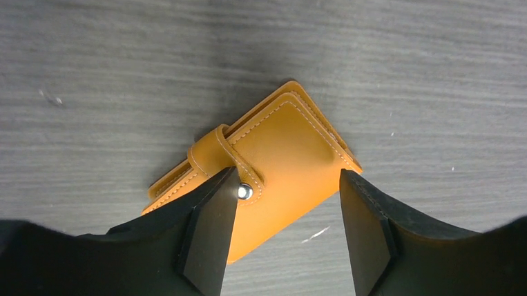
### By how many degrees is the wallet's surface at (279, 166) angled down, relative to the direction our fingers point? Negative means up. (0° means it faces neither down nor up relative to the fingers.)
-23

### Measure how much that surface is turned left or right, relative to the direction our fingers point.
13° right.

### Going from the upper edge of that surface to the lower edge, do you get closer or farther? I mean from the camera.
Farther.

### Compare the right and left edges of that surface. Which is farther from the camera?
Right.

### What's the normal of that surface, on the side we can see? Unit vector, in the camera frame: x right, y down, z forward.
x=0.13, y=0.49, z=-0.86

